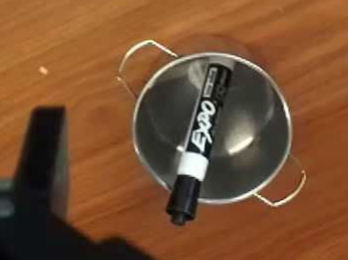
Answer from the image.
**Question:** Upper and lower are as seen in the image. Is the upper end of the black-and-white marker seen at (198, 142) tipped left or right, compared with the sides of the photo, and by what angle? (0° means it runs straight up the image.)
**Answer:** 15 degrees right.

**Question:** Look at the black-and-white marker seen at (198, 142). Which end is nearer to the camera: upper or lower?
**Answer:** The lower end.

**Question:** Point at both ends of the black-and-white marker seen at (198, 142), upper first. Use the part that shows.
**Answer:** (221, 61) and (176, 224)

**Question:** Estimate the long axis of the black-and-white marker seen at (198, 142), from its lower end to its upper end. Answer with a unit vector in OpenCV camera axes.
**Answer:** (0.27, -0.93, 0.26)

